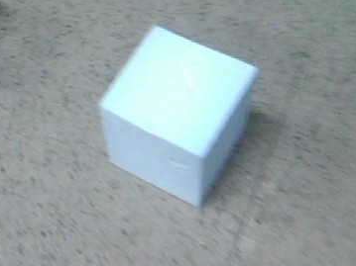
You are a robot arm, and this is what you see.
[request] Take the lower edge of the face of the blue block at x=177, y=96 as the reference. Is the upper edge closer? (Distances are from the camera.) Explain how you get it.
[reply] Normal (right, down, forward): x=0.00, y=-0.53, z=-0.85
Result: Nope.
